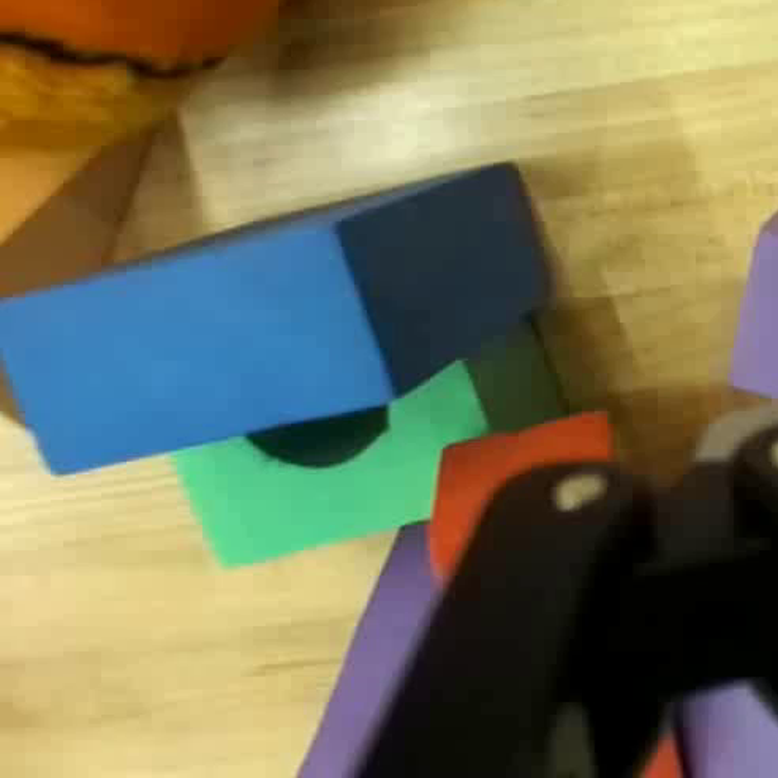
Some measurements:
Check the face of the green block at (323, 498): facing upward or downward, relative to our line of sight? Down.
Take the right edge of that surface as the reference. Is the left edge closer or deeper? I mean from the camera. Deeper.
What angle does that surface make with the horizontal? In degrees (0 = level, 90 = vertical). 5 degrees.
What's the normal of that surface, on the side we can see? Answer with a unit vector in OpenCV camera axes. (-0.52, 0.24, -0.82)
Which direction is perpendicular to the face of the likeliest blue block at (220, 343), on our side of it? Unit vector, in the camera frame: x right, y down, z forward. (-0.50, 0.32, -0.81)
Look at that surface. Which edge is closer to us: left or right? Right.
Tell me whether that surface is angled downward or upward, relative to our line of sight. Down.
